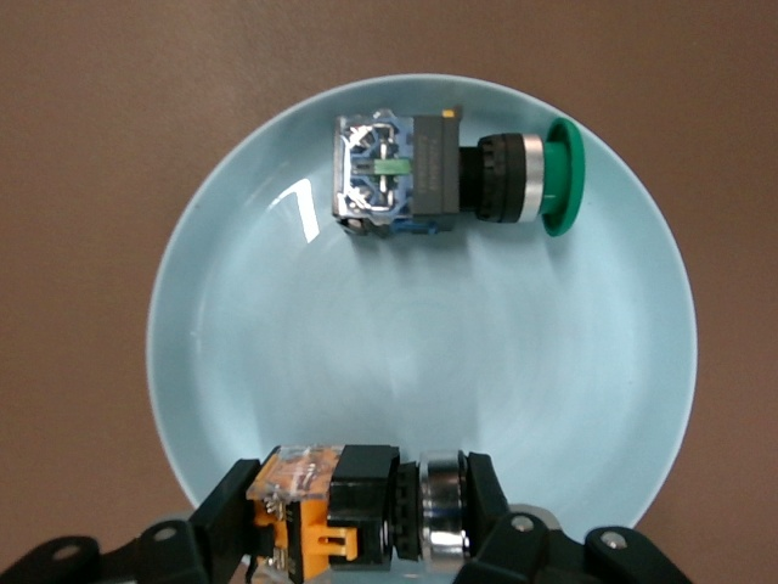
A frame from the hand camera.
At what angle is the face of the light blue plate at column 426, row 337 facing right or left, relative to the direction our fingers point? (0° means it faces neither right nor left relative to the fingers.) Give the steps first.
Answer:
Normal (right, down, forward): [0.02, -0.01, -1.00]
Fingers: [0.01, -0.08, 1.00]
Result: Right by 2 degrees.
